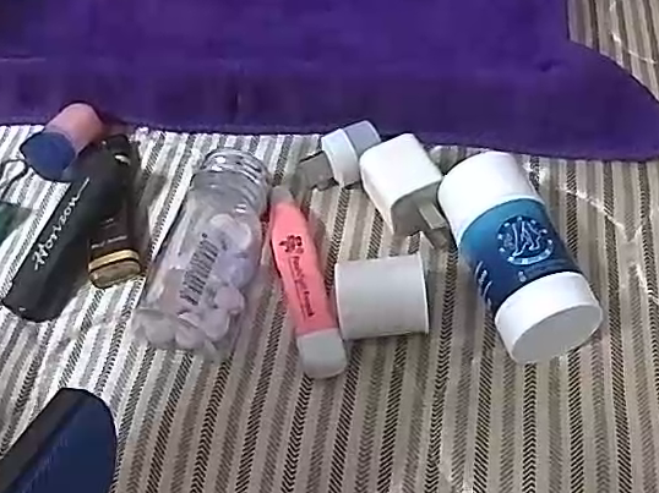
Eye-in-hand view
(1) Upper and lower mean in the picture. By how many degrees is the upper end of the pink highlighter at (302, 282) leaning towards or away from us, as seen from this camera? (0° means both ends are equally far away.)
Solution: Away from us by 36 degrees.
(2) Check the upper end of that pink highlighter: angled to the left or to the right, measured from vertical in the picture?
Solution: To the left.
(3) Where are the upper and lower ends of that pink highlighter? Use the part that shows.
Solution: (278, 187) and (329, 377)
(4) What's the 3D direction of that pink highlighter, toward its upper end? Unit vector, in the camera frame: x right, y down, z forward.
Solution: [-0.23, -0.76, 0.60]
